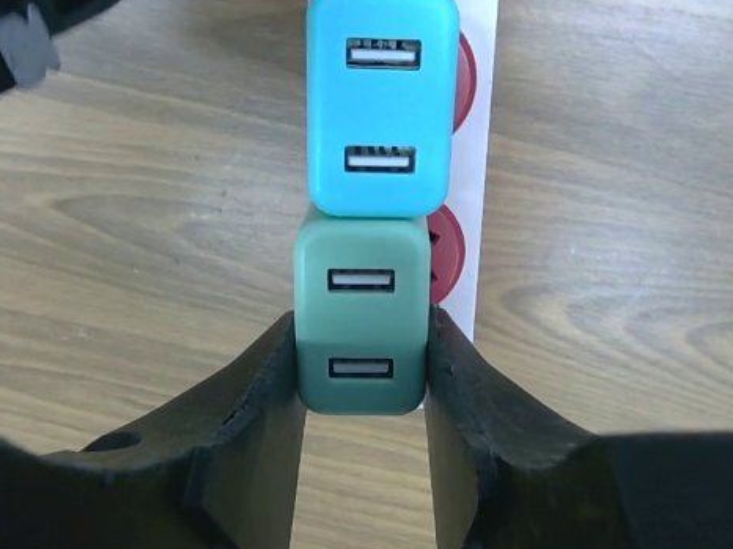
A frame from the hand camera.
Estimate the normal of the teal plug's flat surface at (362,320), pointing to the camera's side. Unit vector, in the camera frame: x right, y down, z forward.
(-0.02, 0.25, -0.97)

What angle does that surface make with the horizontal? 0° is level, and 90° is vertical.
11°

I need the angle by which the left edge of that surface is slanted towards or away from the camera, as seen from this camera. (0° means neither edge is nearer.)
away from the camera by 1°

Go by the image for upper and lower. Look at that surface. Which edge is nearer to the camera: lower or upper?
the upper edge

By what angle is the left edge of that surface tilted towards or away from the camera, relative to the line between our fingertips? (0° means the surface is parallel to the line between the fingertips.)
towards the camera by 1°

